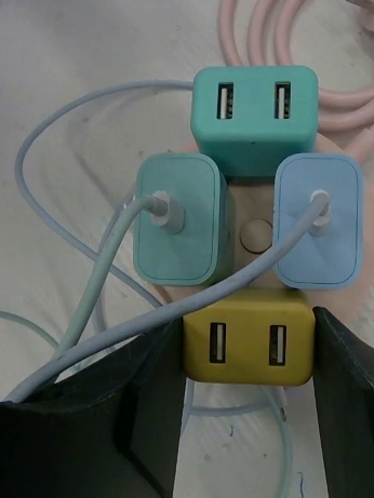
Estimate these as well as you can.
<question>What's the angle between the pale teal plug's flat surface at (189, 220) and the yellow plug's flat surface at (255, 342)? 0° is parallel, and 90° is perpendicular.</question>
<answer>7 degrees</answer>
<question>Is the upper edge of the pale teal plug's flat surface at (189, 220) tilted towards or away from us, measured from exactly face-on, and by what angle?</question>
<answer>away by 10 degrees</answer>
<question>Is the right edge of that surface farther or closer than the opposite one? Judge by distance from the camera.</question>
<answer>closer</answer>
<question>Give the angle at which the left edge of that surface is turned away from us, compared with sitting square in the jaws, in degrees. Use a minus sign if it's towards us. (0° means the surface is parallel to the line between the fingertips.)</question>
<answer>6</answer>
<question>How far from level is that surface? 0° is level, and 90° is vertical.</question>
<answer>2 degrees</answer>
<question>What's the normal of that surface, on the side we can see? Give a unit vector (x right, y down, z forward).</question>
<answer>x=-0.25, y=-0.11, z=-0.96</answer>
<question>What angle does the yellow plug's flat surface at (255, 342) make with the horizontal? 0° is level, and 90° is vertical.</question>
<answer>8 degrees</answer>
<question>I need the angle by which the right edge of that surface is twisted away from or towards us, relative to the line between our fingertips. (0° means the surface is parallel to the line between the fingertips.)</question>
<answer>0 degrees</answer>
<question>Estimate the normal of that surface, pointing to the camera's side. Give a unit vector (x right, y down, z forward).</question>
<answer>x=-0.16, y=-0.04, z=-0.99</answer>
